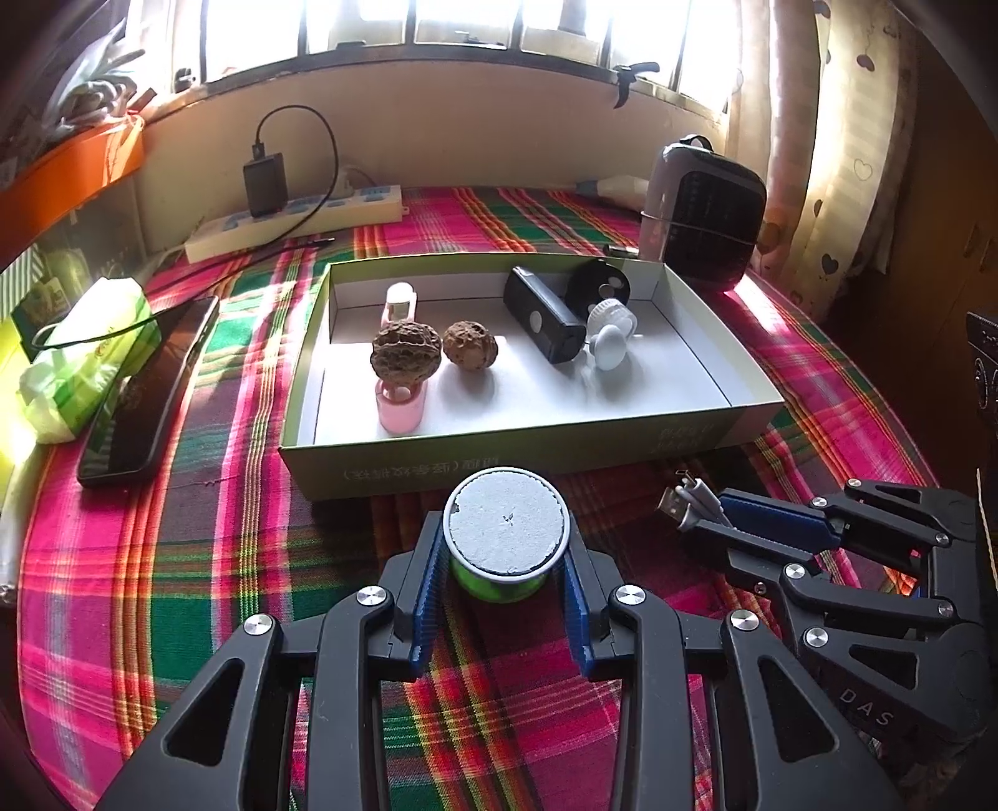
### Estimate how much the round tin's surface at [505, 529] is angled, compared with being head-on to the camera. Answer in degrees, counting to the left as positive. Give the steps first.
Normal (right, down, forward): (0.07, -0.65, -0.75)
Result: -6

